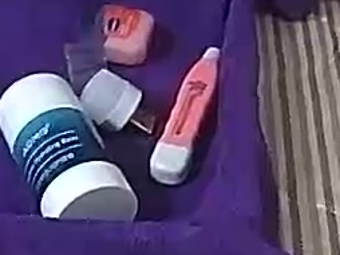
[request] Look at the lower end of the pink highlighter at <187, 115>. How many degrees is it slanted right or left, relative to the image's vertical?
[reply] left by 20 degrees
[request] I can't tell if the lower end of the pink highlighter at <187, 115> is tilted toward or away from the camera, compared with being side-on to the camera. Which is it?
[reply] toward
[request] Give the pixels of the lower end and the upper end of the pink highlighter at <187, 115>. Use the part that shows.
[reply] <162, 183> and <213, 46>
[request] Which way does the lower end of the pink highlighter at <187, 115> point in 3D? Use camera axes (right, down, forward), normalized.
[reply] (-0.25, 0.66, -0.71)
